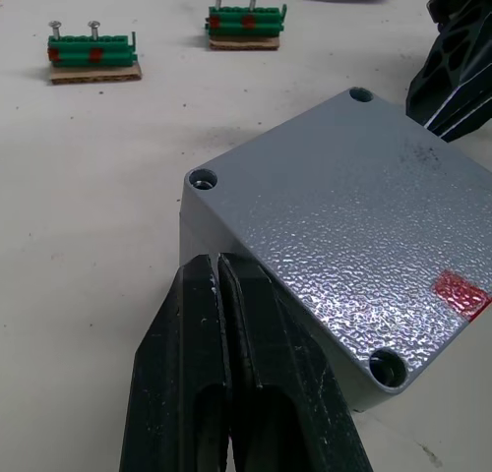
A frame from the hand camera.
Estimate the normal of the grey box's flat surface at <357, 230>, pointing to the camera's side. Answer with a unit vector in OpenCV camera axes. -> x=0.16, y=-0.54, z=-0.82
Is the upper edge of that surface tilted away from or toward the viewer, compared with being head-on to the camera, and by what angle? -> Away by 37 degrees
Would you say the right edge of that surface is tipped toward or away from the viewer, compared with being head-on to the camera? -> Away
